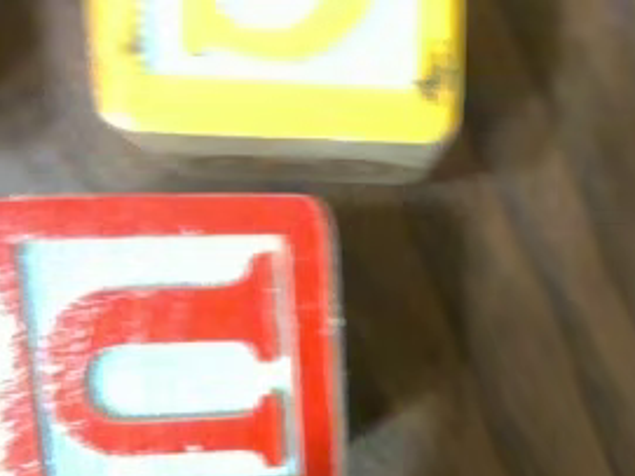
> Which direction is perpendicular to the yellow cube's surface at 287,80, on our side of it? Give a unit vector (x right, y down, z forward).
[-0.05, -0.05, -1.00]
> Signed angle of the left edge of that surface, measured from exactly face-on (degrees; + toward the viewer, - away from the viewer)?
-4
